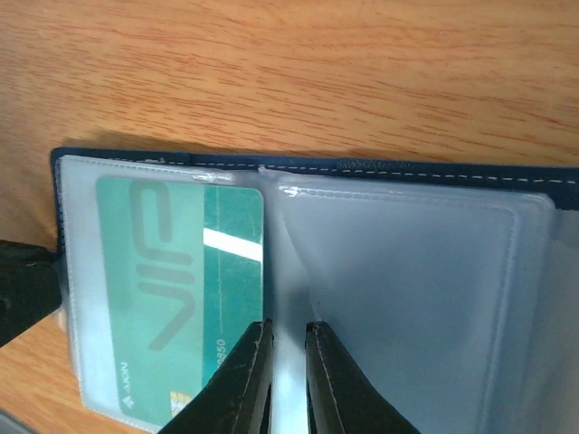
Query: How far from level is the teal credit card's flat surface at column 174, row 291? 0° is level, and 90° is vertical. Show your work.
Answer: Normal (right, down, forward): x=-0.33, y=0.23, z=-0.92
Up: x=-0.33, y=0.20, z=-0.92
Result: 2°.
